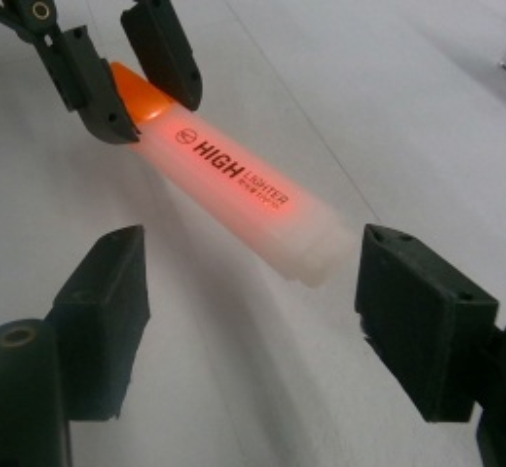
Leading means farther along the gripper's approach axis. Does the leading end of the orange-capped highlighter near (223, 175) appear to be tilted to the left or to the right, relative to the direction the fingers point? left
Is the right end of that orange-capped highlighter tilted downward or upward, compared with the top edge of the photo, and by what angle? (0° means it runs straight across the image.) 40° down
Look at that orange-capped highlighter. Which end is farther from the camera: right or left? left
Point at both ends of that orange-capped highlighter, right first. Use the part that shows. (337, 271) and (103, 75)
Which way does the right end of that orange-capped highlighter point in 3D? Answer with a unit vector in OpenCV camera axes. (0.69, 0.62, -0.37)
